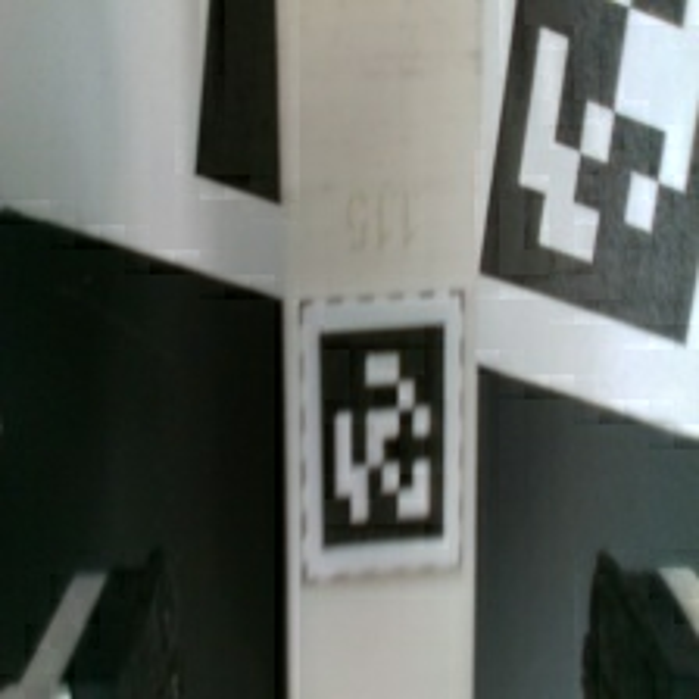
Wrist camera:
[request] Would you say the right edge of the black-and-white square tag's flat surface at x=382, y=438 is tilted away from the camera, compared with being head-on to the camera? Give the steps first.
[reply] Normal (right, down, forward): [0.07, 0.21, -0.97]
Result: Yep
